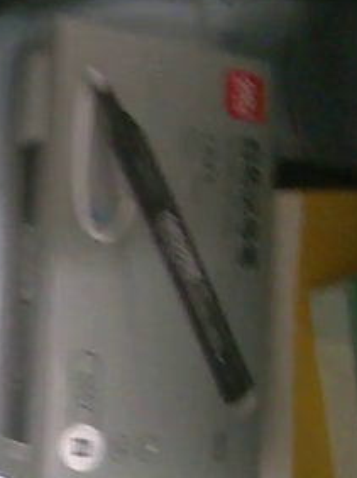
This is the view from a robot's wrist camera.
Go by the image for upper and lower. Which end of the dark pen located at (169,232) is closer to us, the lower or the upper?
The upper end.

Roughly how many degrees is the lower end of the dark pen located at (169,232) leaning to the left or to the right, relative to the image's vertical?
To the right by 24°.

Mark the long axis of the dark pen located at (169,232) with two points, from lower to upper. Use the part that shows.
(245,400) and (95,71)

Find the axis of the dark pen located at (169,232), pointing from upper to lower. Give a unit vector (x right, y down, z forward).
x=0.39, y=0.91, z=0.16

